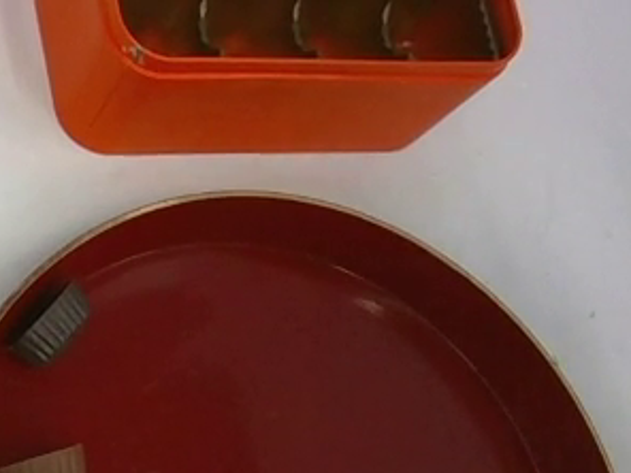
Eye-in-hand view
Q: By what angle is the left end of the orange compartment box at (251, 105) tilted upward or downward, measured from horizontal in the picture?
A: 0°.
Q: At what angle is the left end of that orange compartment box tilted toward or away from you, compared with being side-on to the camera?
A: 31° toward.
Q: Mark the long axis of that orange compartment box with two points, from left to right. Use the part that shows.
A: (30, 106) and (503, 105)
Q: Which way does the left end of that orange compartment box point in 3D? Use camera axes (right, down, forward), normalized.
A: x=-0.83, y=-0.02, z=-0.56
